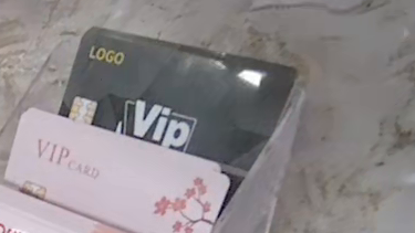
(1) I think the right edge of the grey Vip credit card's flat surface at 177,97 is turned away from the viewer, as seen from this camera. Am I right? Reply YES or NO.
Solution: NO
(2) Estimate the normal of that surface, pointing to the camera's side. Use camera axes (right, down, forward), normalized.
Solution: x=-0.34, y=-0.15, z=-0.93
